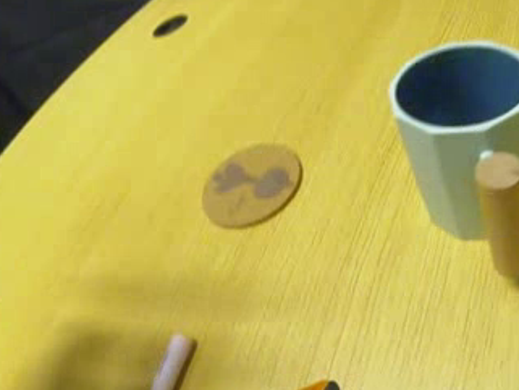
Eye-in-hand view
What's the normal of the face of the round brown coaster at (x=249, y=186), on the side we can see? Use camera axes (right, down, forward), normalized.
x=-0.43, y=-0.61, z=-0.66
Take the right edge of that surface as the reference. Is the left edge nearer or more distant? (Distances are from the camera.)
More distant
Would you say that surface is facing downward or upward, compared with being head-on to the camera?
Up
